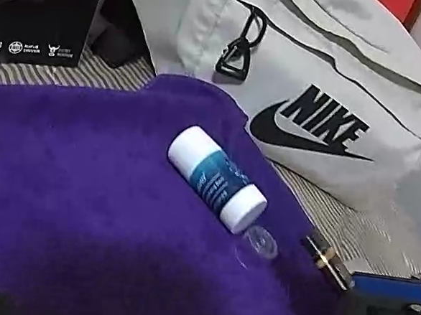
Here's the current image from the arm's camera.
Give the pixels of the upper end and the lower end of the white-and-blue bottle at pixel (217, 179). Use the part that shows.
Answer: (178, 134) and (254, 225)
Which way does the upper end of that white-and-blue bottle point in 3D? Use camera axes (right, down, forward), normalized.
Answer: x=-0.64, y=-0.70, z=0.33
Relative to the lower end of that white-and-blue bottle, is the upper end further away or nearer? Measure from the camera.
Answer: Further away.
